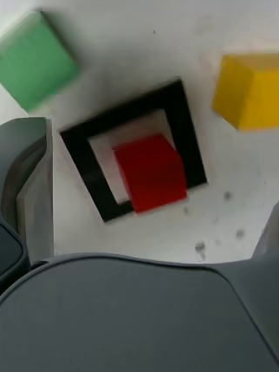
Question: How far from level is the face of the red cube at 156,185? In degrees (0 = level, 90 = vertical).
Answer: 5°

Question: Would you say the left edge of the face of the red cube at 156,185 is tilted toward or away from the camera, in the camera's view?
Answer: toward the camera

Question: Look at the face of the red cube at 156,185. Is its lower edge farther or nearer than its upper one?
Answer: farther

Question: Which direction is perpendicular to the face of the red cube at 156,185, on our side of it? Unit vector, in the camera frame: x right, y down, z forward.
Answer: [0.25, 0.51, -0.82]

